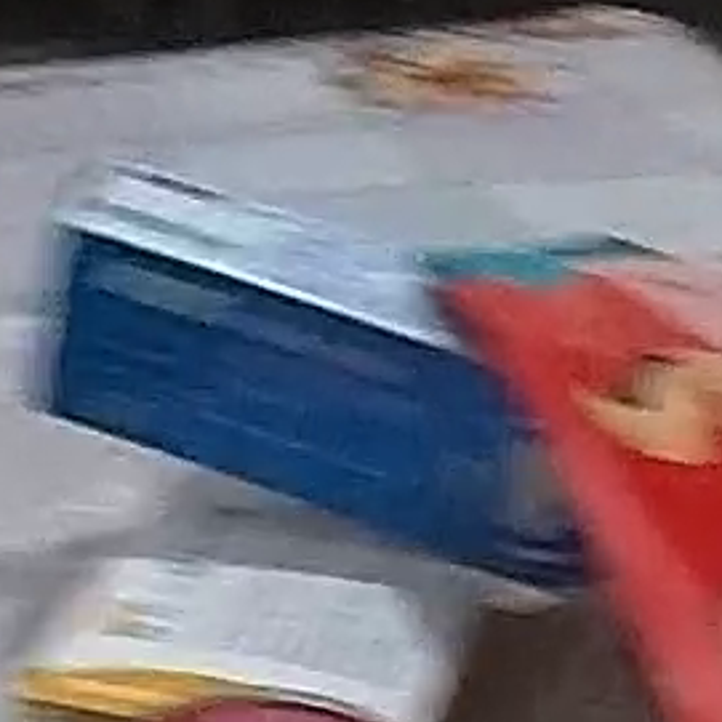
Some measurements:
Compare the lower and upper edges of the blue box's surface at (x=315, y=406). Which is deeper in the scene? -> lower
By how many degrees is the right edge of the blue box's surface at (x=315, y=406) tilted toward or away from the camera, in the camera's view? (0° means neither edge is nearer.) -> 17° toward
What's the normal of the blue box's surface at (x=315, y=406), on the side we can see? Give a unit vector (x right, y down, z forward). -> (-0.23, 0.48, -0.85)
